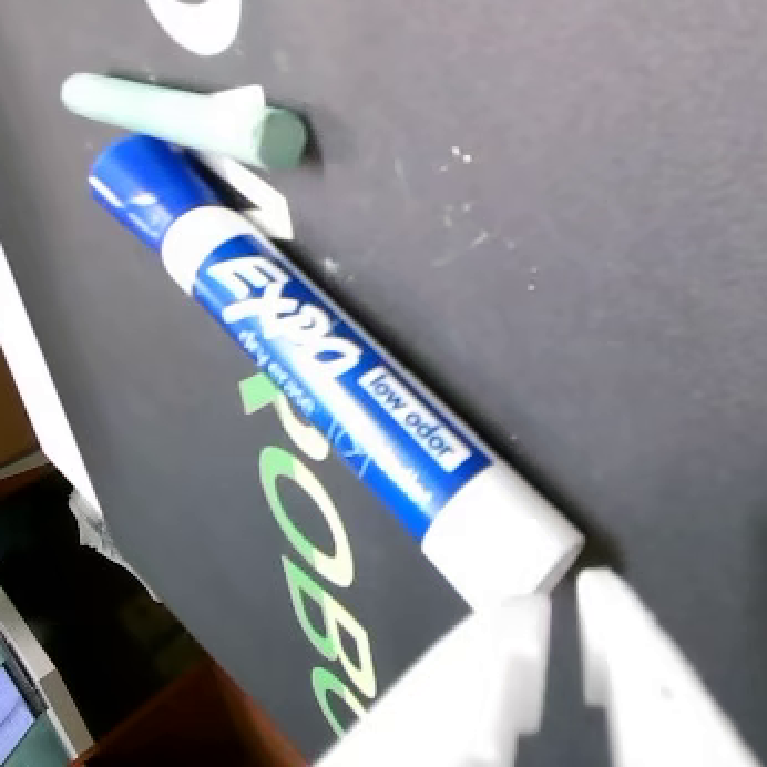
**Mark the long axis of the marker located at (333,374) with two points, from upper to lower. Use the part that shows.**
(111,143) and (544,596)

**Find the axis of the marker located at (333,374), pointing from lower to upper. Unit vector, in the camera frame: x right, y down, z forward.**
(-0.64, -0.65, 0.42)

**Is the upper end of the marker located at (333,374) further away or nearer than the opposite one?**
Further away.

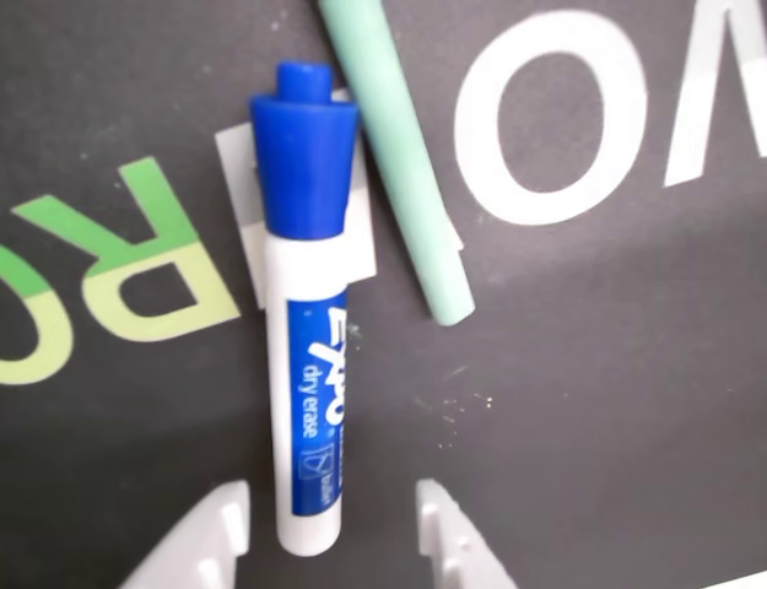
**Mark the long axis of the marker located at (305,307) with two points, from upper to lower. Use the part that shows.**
(299,63) and (310,555)

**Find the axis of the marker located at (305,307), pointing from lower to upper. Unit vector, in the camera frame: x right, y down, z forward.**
(0.06, -0.89, -0.45)

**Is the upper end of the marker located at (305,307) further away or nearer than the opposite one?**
Nearer.

